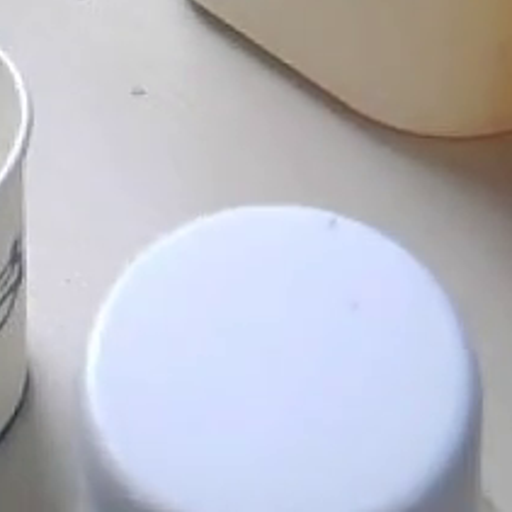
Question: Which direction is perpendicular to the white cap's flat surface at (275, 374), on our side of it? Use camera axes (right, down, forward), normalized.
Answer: (-0.03, -0.70, -0.71)

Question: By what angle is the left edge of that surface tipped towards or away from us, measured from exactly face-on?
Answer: away by 2°

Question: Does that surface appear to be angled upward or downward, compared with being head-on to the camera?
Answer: up

